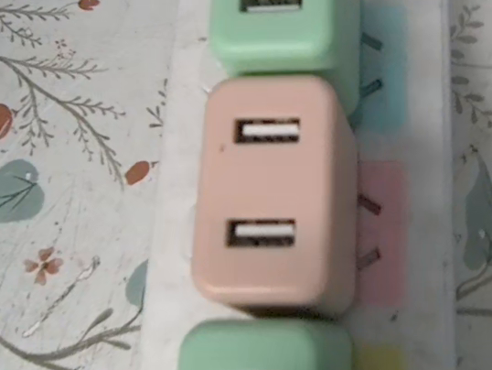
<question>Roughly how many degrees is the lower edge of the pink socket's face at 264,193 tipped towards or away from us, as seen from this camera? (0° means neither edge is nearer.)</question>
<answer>13 degrees towards</answer>
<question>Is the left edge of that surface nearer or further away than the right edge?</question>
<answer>further away</answer>
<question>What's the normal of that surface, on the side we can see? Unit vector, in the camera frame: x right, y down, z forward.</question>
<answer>(-0.29, -0.23, -0.93)</answer>
